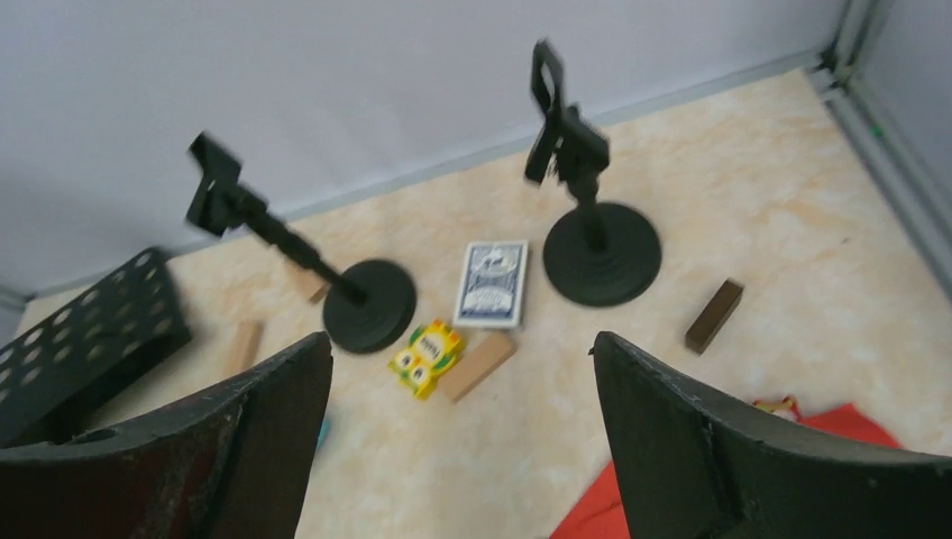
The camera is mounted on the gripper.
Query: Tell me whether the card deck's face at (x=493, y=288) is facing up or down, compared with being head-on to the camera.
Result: Up.
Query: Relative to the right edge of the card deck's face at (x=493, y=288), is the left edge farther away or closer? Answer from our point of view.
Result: Farther away.
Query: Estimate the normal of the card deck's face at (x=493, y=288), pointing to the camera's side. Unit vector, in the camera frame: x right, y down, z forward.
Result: (-0.34, -0.46, -0.82)
